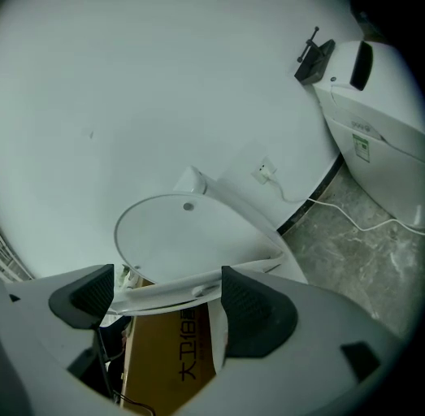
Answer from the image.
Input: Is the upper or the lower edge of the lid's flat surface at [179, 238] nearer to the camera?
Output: upper
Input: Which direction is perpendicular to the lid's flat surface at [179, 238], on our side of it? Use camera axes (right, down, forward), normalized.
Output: x=0.14, y=0.52, z=-0.84
